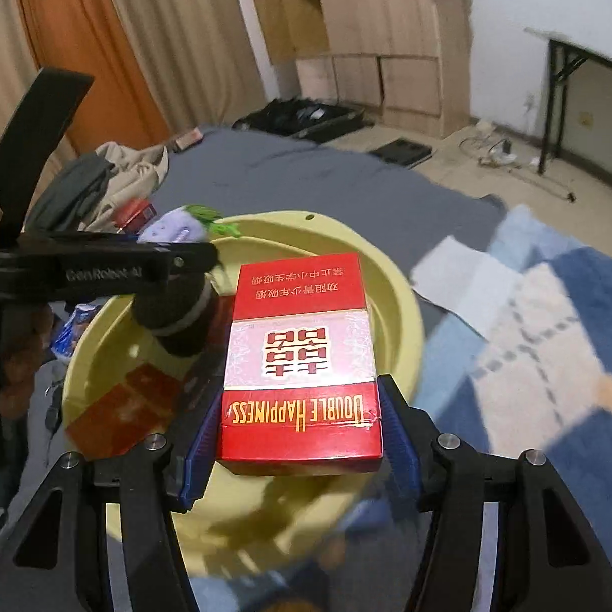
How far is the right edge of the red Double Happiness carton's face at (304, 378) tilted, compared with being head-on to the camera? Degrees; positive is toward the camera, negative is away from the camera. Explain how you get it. Normal (right, down, forward): [-0.10, -0.59, -0.80]
Result: 7
